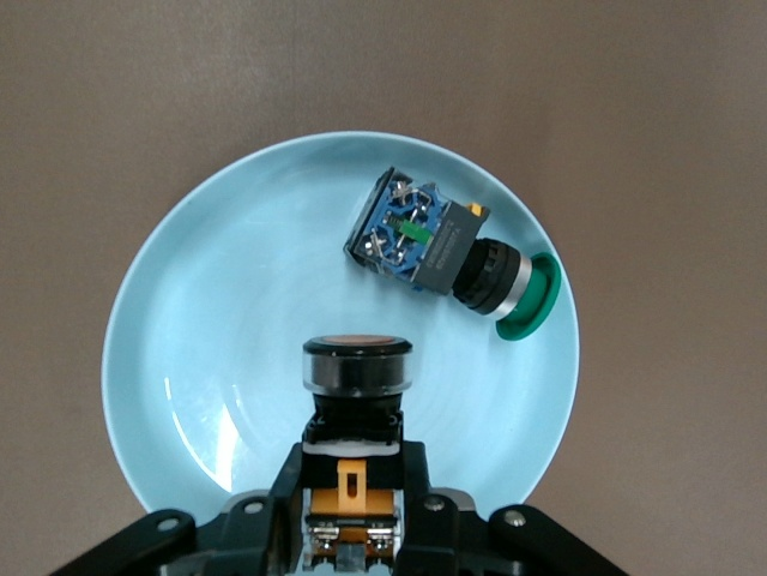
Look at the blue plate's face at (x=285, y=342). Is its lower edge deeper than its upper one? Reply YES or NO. YES
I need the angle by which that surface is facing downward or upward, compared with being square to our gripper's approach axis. down by 4°
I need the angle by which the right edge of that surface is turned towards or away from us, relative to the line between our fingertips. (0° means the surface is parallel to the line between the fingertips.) away by 13°
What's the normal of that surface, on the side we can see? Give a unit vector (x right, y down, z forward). (0.21, 0.14, -0.97)
